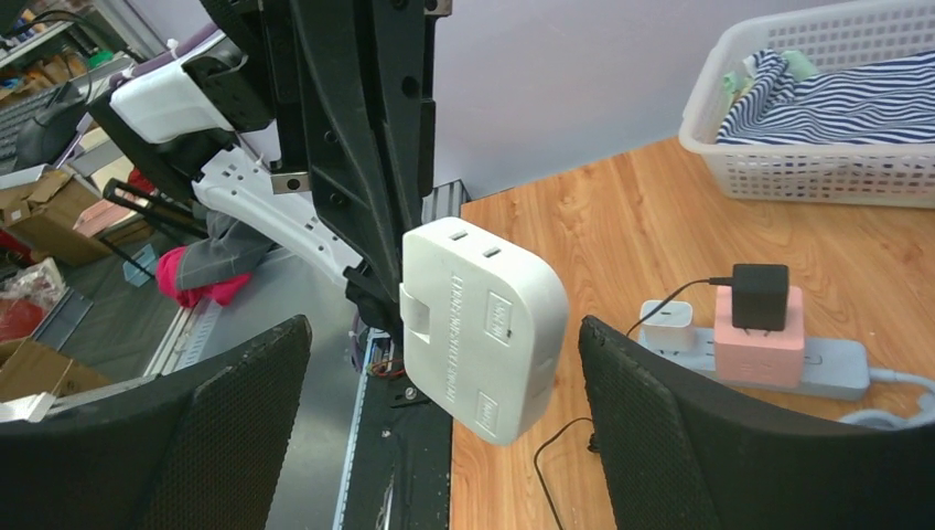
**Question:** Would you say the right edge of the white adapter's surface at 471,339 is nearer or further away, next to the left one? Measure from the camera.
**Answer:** Nearer.

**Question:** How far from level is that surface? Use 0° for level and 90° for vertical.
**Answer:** 60°.

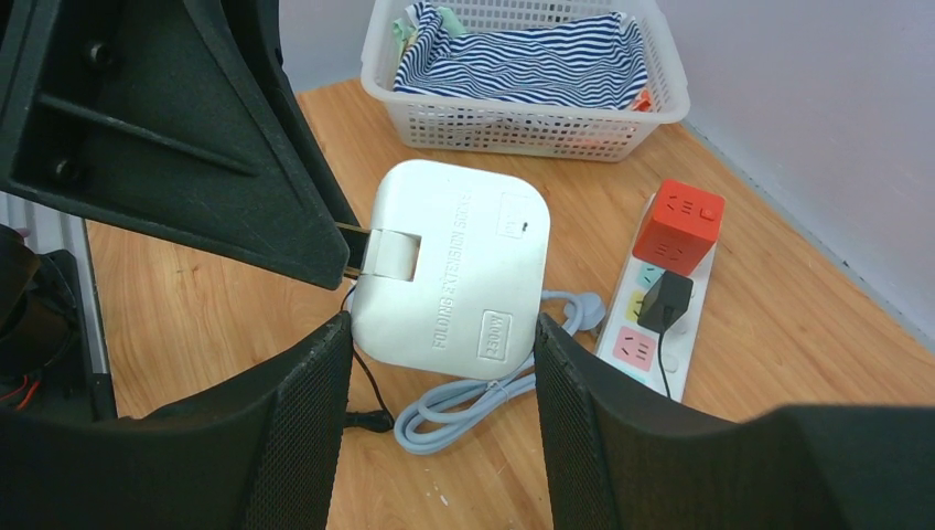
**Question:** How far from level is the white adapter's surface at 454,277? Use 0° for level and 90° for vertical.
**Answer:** 16°.

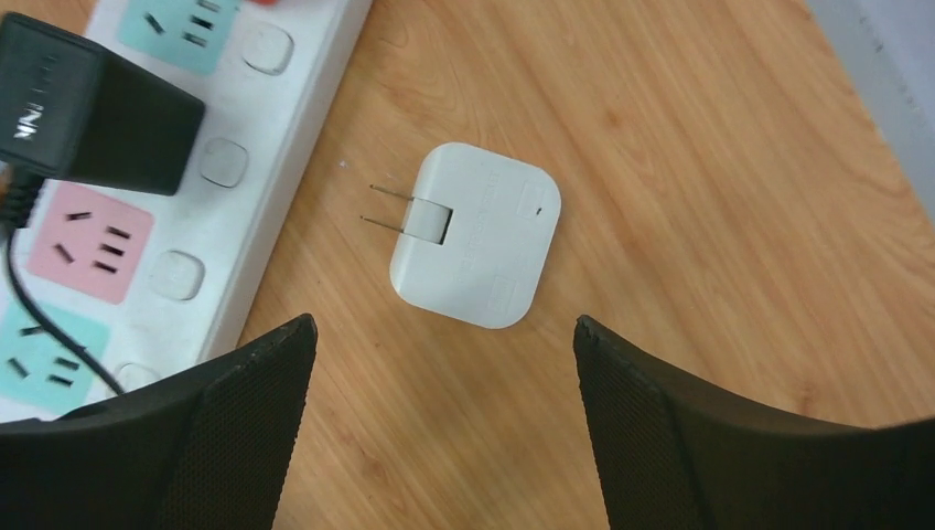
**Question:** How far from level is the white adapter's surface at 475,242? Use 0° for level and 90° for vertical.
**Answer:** 8°.

